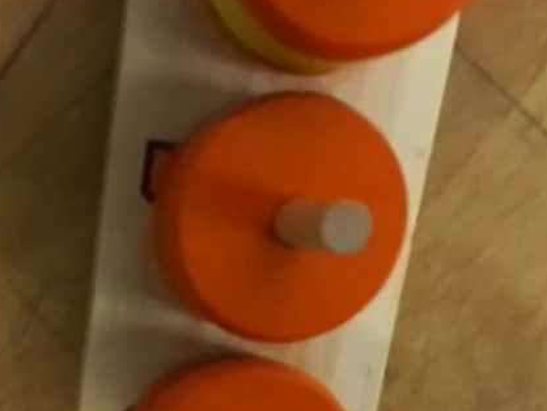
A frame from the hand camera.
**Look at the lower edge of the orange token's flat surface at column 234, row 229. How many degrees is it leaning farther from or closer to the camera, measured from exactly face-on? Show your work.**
Normal (right, down, forward): (0.24, 0.03, -0.97)
Result: Farther from the camera by 3 deg.

